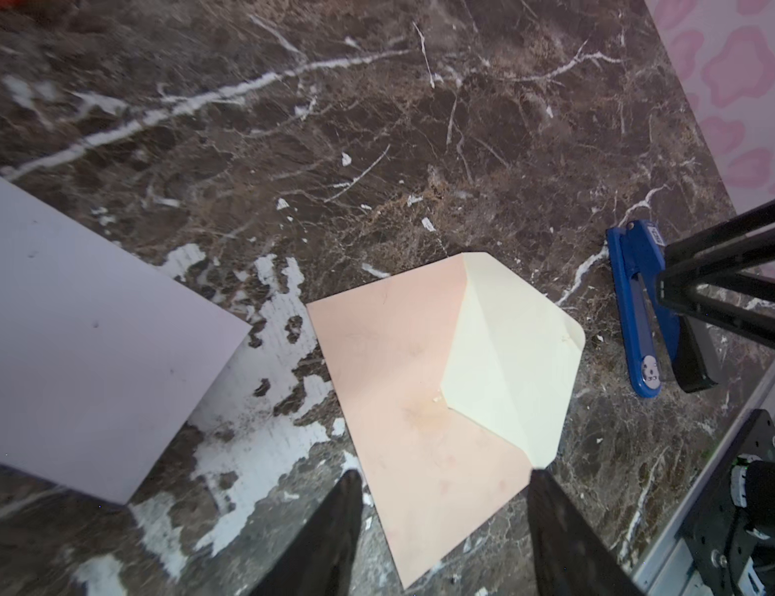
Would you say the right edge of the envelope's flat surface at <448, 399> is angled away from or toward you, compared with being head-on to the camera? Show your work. Normal (right, down, forward): x=0.29, y=-0.19, z=-0.94
Result: Away from me
